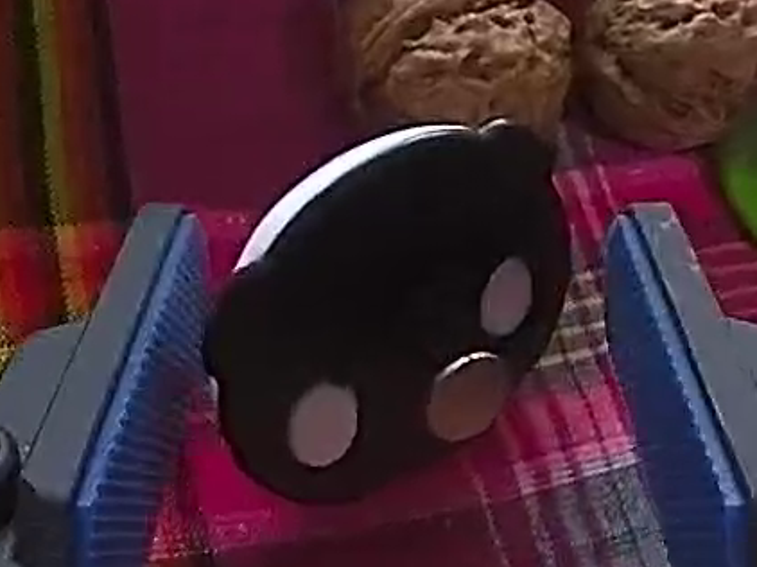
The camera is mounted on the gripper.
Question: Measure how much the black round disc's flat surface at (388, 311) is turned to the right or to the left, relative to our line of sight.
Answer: 33° right.

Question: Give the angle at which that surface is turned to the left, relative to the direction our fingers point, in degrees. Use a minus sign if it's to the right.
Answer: -30

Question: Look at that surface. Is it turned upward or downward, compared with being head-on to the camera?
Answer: Down.

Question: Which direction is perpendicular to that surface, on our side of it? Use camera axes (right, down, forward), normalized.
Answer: x=0.49, y=0.39, z=-0.78

